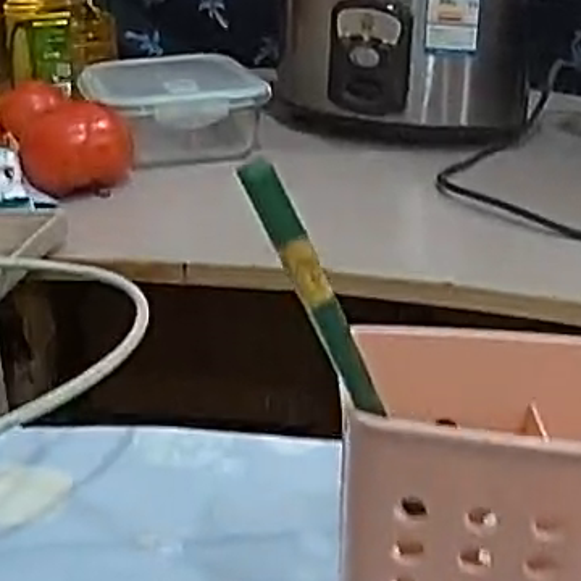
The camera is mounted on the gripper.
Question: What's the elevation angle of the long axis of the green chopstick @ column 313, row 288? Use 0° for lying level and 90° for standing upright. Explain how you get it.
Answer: Ends: upper column 250, row 160; lower column 372, row 419
Axis, lower to upper (right, down, forward): x=-0.35, y=-0.74, z=-0.57
Up: x=0.00, y=-0.92, z=-0.39
Result: 65 degrees.

